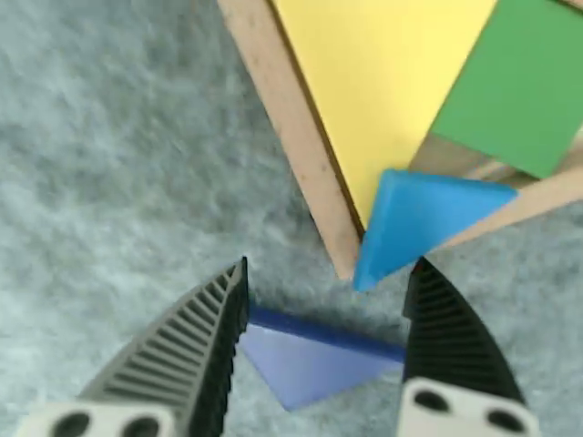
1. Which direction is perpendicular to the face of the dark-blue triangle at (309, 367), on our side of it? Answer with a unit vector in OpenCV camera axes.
[0.02, 0.42, -0.91]
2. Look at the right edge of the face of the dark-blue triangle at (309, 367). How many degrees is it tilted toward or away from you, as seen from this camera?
4° away from me
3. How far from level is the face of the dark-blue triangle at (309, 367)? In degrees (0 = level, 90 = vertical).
3°
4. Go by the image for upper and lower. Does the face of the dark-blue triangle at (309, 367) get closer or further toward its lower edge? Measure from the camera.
Further
